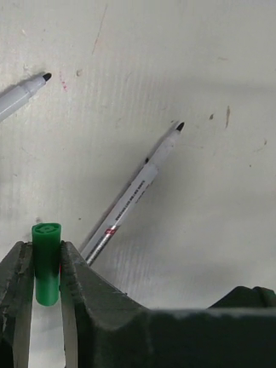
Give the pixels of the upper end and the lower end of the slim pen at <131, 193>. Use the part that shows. <183, 121> and <83, 260>
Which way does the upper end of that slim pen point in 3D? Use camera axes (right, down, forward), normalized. [0.56, -0.80, 0.19]
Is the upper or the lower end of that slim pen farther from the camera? Upper.
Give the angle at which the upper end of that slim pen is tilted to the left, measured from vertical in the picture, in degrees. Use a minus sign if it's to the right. -36
